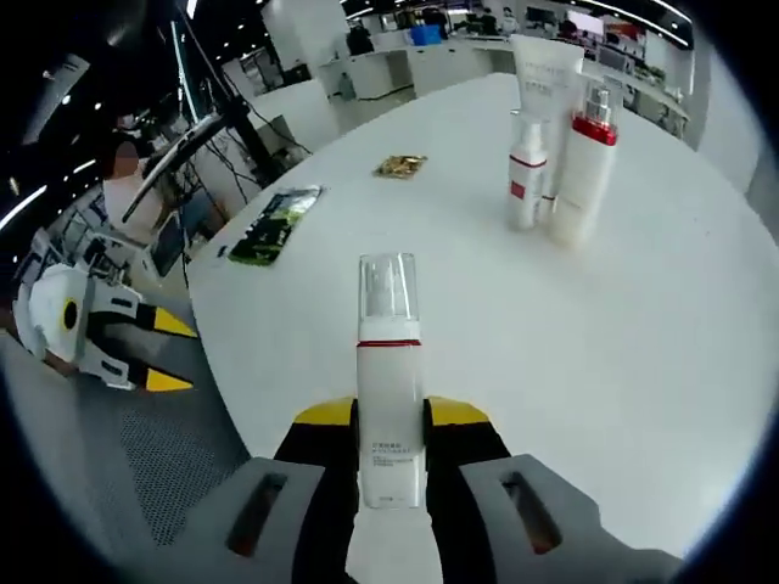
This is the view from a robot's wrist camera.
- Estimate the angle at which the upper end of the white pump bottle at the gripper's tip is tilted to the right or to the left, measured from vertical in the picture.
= left by 1 degree
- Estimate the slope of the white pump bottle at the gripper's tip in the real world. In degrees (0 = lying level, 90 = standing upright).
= 16 degrees
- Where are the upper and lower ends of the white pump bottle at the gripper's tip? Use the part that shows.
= 387,253 and 392,509
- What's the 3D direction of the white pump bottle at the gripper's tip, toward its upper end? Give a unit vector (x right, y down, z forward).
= (-0.02, -0.96, 0.27)
